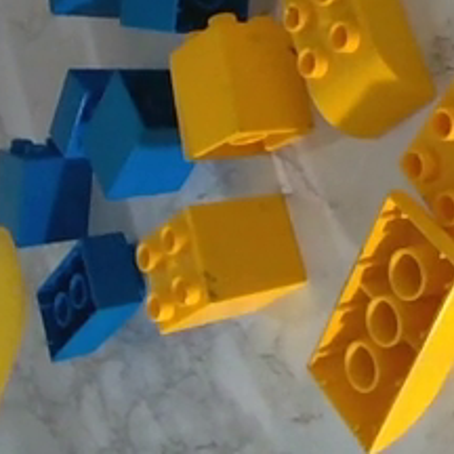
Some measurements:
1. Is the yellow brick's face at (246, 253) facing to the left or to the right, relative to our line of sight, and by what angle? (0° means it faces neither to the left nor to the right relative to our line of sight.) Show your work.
Normal (right, down, forward): x=0.52, y=-0.32, z=-0.79
Result: 34° right
